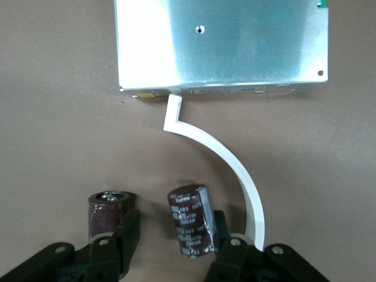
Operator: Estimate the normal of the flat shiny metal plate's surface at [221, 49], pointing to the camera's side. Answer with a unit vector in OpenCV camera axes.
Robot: [-0.01, 0.08, -1.00]
